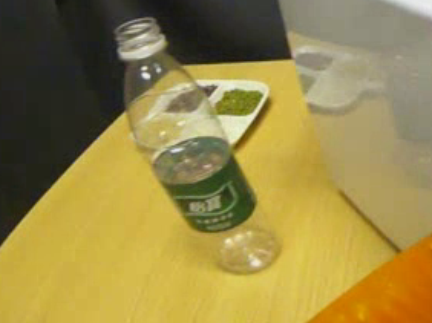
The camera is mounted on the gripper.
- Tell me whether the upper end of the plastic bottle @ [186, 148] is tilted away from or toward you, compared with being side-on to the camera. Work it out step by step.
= Ends: upper [133, 19]; lower [259, 270]
Axis, lower to upper (right, down, forward): x=-0.36, y=-0.84, z=-0.41
Result: Toward me.
